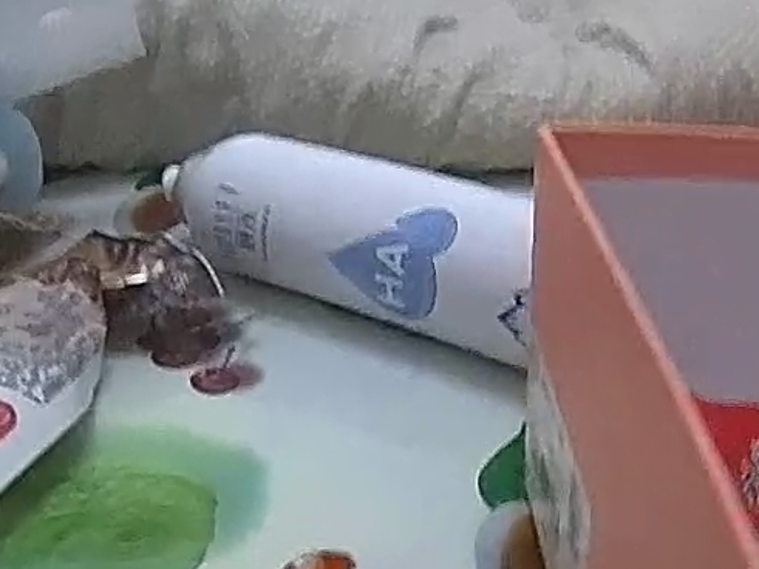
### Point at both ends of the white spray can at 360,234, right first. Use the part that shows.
551,293 and 166,184

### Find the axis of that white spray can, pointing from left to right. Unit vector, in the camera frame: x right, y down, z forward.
[0.81, 0.25, -0.53]

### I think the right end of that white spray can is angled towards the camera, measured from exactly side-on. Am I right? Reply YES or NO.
YES

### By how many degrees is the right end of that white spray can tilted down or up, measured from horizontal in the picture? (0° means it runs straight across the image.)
16° down.

